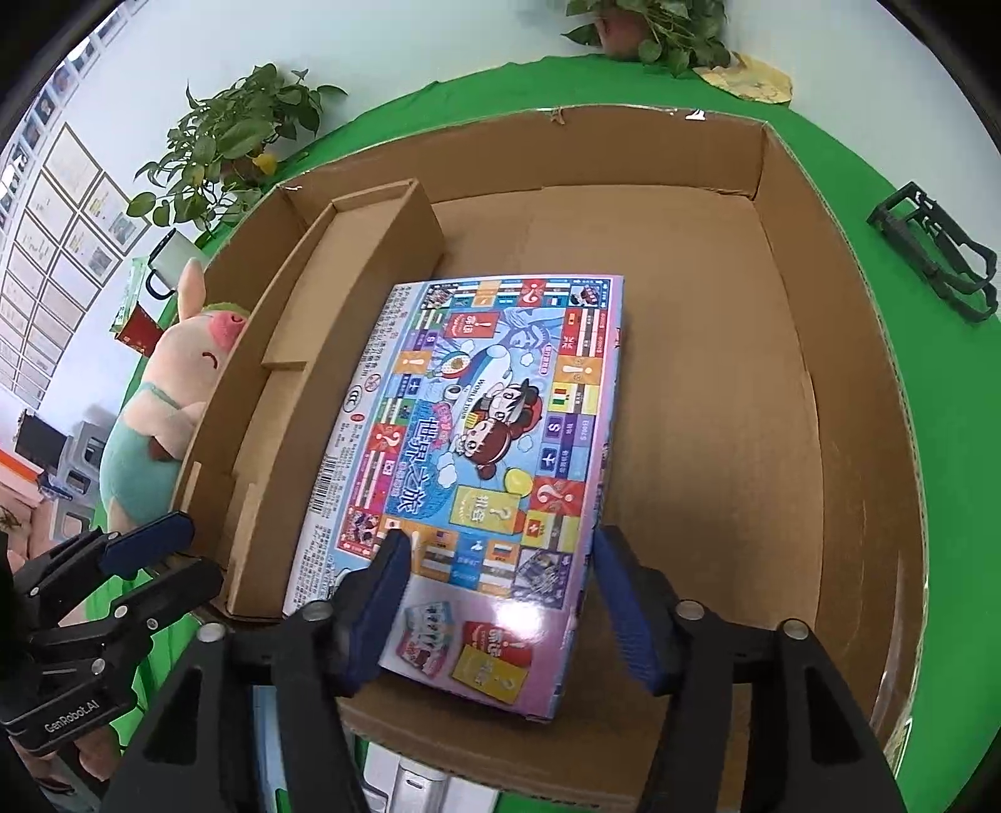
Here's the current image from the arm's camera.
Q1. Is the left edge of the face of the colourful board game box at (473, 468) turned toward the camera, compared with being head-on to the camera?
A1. No.

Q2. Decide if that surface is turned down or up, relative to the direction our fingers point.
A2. Up.

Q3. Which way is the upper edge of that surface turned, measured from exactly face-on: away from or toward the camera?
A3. Away.

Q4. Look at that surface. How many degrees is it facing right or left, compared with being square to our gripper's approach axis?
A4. 18 degrees left.

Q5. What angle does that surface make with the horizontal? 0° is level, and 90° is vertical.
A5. 1 degree.

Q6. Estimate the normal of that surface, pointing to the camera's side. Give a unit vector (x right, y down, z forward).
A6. (-0.25, -0.45, -0.86)

